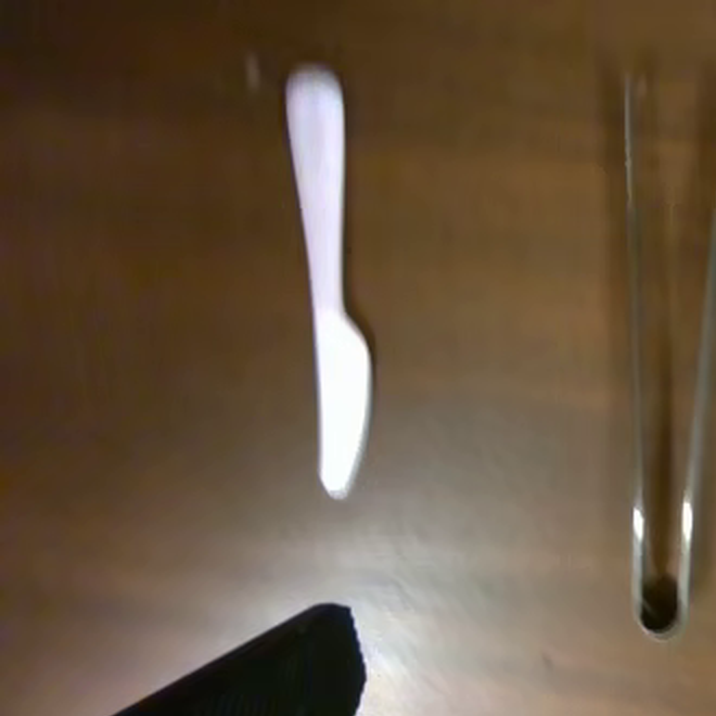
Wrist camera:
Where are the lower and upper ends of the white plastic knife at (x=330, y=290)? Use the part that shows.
(x=351, y=496) and (x=308, y=65)

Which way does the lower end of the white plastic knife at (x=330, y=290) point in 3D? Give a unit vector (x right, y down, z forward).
[0.08, 0.99, 0.11]

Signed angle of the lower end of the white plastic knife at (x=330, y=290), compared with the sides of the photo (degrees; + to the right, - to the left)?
6

